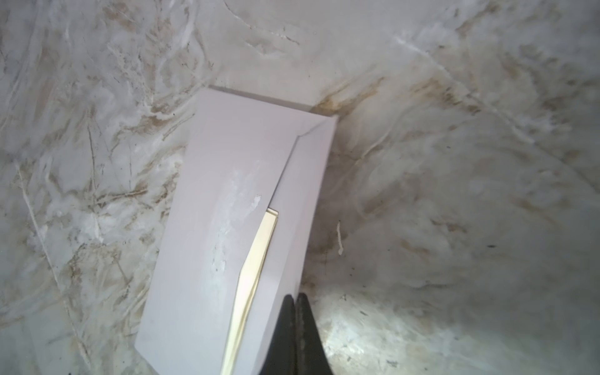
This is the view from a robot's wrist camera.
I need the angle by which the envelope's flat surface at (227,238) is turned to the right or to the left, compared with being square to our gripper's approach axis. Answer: To the left by 25°.
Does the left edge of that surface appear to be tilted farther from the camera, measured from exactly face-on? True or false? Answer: True.
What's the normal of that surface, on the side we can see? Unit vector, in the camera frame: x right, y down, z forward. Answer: (-0.34, -0.06, -0.94)
